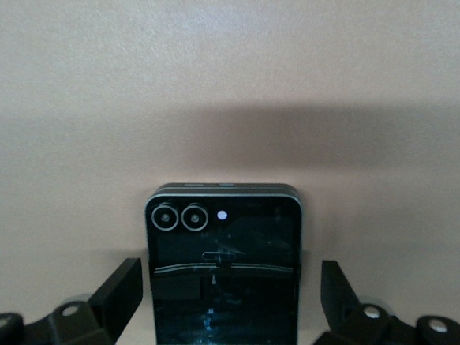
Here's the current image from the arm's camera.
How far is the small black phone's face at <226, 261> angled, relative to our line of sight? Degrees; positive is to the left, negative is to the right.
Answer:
4
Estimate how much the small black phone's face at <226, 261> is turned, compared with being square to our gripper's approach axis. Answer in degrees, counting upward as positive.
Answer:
-4
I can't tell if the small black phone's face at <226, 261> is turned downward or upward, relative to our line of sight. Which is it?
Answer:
Downward
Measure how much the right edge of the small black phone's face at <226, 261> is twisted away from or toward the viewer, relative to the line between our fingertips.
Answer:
0 deg
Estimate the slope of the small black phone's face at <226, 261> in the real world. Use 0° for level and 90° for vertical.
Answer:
3 deg
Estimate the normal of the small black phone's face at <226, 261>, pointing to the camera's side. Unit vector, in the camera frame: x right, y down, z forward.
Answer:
x=-0.06, y=0.24, z=-0.97
